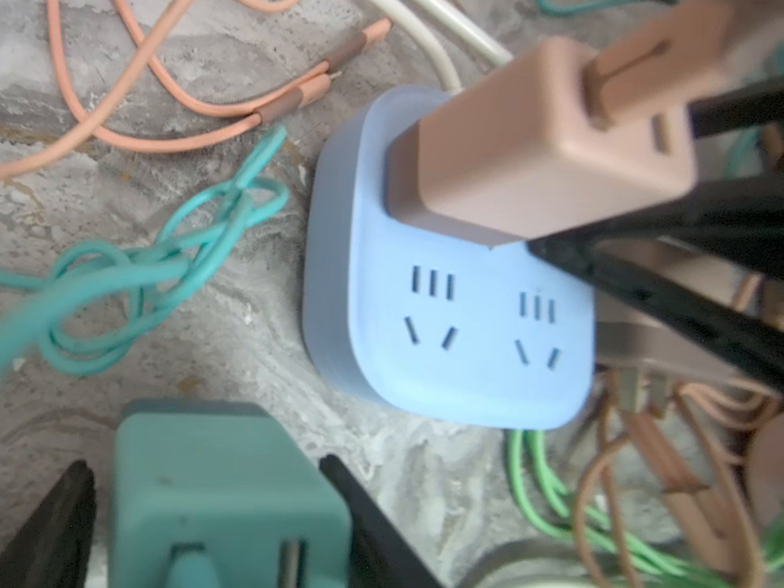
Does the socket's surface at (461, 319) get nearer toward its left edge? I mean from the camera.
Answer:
Yes.
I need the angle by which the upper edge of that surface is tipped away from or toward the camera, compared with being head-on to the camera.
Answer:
3° away from the camera.
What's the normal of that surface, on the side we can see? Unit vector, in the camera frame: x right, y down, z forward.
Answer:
x=0.65, y=-0.06, z=-0.75
